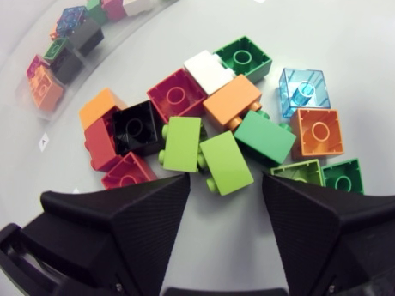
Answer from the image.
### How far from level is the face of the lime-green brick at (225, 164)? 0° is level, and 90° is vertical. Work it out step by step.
Normal (right, down, forward): [-0.16, -0.21, -0.96]
Up: [-0.17, -0.21, -0.96]
Result: 1°.

